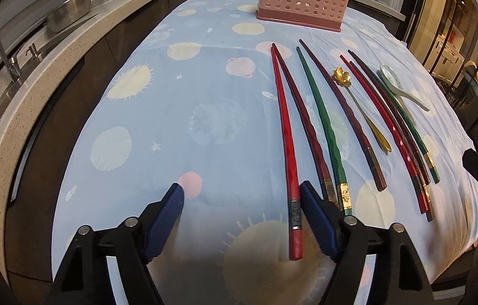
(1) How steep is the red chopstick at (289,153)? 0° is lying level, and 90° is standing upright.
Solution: 1°.
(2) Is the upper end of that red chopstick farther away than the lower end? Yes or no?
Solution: Yes.
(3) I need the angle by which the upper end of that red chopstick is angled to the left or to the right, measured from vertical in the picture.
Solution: To the left by 7°.
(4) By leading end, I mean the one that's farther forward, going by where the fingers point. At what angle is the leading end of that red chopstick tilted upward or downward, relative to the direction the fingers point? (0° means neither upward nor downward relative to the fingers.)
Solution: Upward by 38°.
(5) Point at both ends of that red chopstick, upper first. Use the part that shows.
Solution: (271,46) and (296,260)
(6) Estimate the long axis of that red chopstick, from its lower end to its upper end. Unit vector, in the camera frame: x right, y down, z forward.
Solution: [0.04, -0.86, 0.51]
